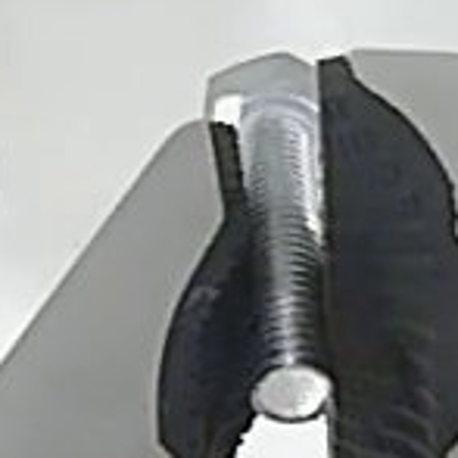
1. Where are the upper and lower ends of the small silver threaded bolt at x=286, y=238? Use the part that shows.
x=274, y=56 and x=298, y=422
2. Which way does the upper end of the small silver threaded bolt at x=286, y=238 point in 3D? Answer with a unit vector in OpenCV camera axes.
[-0.06, -1.00, 0.01]
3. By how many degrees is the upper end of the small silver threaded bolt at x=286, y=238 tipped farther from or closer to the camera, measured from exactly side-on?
0 degrees.
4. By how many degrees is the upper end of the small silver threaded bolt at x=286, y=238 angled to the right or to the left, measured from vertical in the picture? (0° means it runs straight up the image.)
To the left by 4 degrees.
